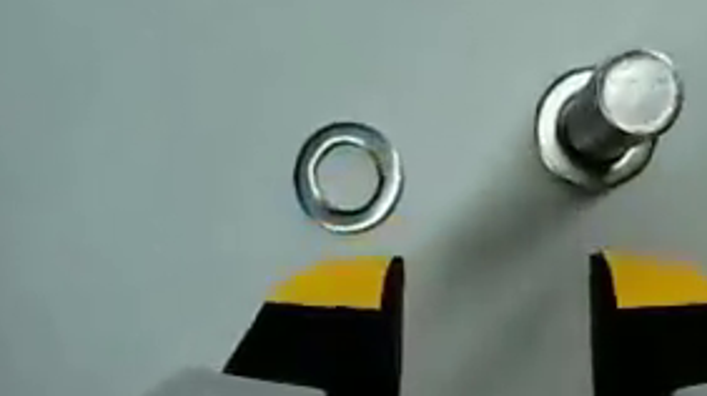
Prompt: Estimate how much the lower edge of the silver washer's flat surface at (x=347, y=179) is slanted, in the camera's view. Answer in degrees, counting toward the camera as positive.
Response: 2

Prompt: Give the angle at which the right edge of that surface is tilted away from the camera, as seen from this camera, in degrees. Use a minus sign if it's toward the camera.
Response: -17

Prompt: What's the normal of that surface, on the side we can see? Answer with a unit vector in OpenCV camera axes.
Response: [-0.29, -0.01, -0.96]

